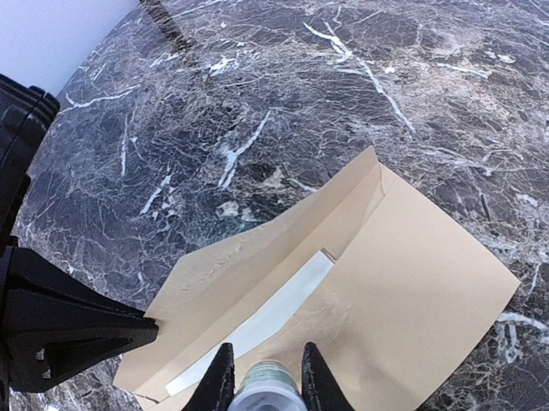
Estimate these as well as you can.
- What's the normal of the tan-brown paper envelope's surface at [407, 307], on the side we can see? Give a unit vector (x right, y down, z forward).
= (-0.27, -0.39, -0.88)
